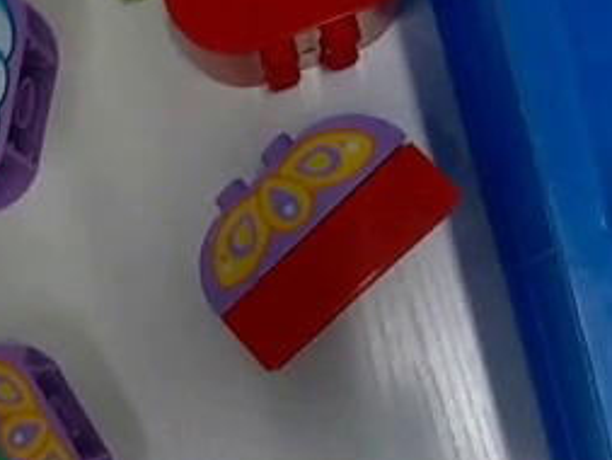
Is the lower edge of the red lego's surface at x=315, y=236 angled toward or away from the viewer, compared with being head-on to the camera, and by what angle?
6 deg toward the viewer

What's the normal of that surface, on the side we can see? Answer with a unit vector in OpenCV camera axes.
(-0.01, -0.12, -0.99)

